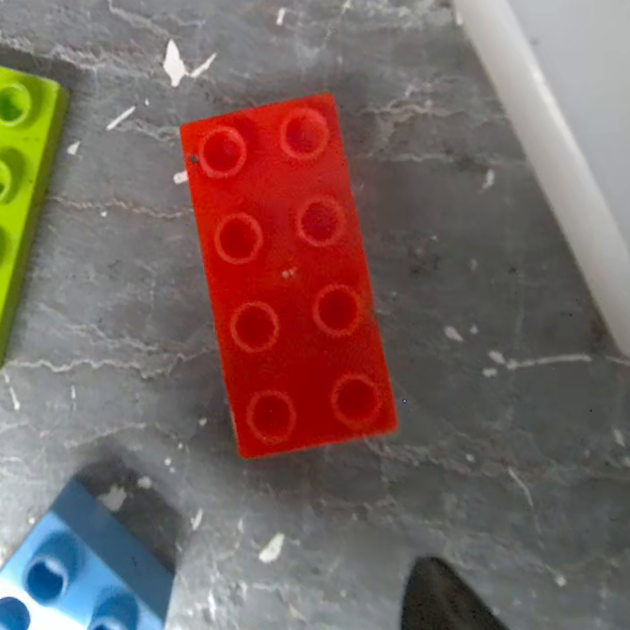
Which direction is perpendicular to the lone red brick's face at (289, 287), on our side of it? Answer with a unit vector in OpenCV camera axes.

[0.10, 0.06, -0.99]

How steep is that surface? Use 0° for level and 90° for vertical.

2 deg

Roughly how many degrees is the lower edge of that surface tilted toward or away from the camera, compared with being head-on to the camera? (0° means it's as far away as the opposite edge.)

away by 1 deg

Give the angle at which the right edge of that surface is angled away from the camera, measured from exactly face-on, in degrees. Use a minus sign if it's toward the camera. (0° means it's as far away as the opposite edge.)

4

